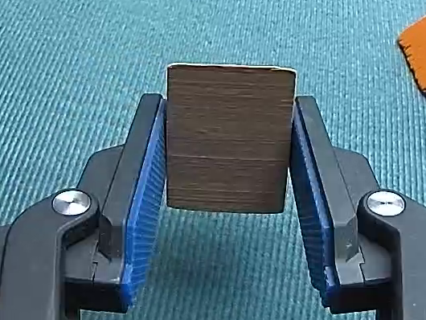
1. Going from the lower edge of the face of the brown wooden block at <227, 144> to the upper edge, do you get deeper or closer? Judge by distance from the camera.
closer
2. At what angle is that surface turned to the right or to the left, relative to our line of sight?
to the left by 1 deg
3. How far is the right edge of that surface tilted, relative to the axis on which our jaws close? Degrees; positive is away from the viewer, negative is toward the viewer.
-2
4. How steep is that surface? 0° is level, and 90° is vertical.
50 deg
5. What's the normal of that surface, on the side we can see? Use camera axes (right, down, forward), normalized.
x=-0.04, y=0.45, z=-0.89
